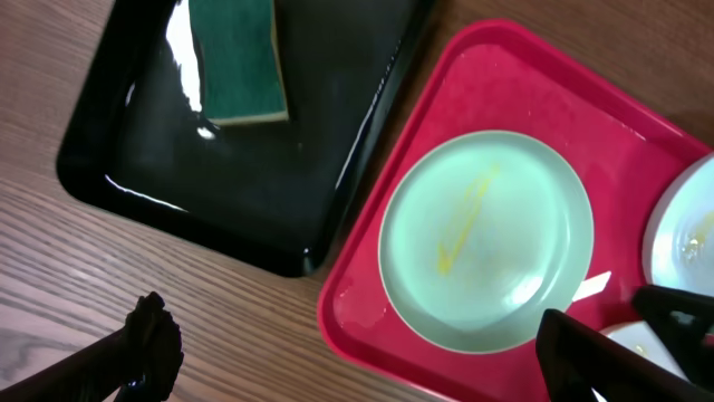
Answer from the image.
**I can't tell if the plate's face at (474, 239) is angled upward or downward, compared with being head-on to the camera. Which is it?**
down

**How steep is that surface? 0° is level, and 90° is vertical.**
1°

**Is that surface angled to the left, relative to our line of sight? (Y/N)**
N

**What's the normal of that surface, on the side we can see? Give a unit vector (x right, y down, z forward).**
[0.12, 0.13, -0.98]

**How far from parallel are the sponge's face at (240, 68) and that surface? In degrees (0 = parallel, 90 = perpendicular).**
1°

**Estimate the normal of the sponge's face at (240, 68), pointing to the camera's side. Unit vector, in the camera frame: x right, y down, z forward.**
[0.11, 0.12, -0.99]

